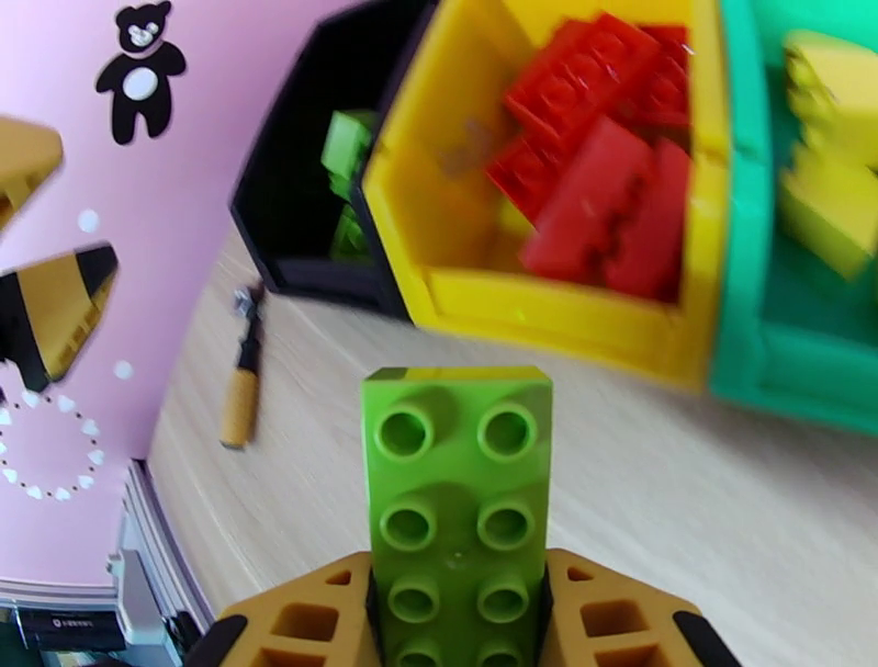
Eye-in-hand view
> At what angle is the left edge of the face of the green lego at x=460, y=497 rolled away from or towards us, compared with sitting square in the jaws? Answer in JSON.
{"direction": "none", "degrees": 0}
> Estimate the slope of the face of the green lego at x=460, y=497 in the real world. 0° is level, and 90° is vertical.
36°
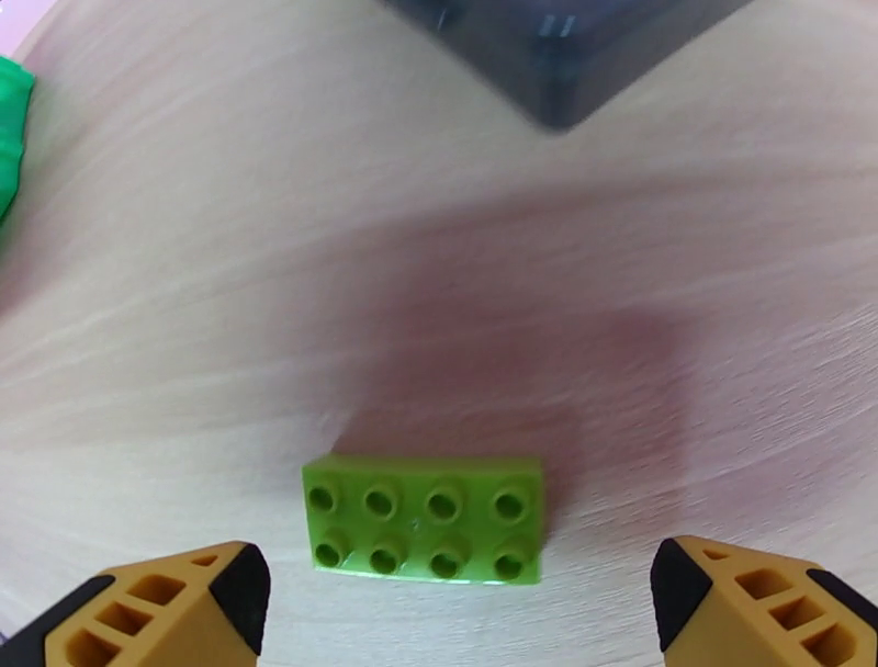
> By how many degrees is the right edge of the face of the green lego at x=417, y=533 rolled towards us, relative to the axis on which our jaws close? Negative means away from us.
9
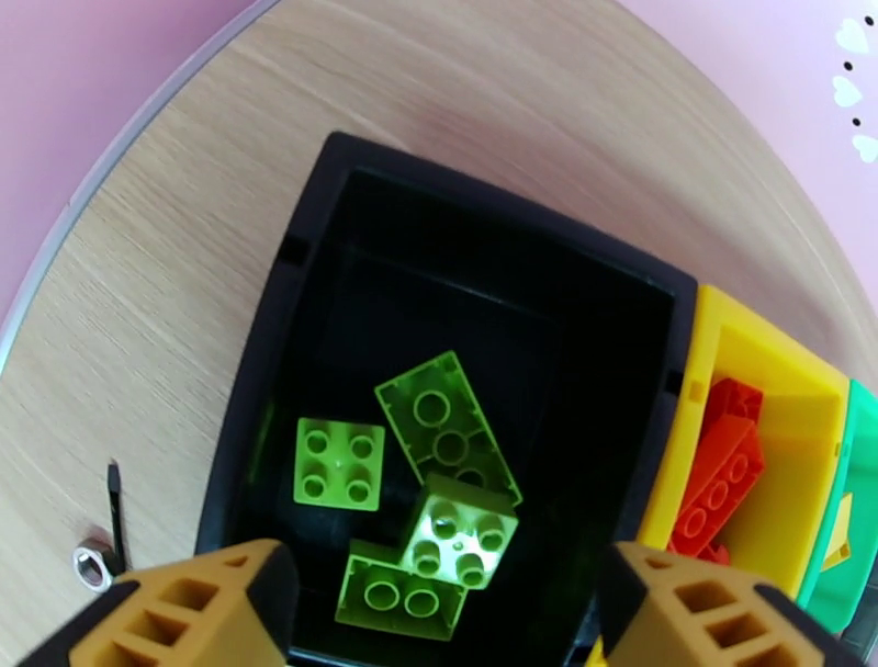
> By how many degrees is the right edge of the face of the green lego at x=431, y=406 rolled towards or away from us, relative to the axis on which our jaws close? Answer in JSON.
{"direction": "away", "degrees": 5}
